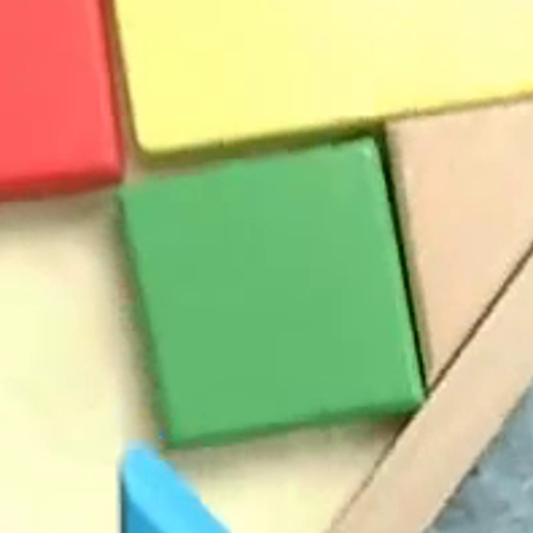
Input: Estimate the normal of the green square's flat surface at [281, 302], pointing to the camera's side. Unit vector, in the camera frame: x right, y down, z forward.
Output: (-0.02, -0.13, -0.99)
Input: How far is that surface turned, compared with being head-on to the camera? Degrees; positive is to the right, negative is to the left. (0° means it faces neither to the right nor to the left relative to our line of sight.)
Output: -1
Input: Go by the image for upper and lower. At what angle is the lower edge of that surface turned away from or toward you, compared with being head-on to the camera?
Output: toward by 6 deg
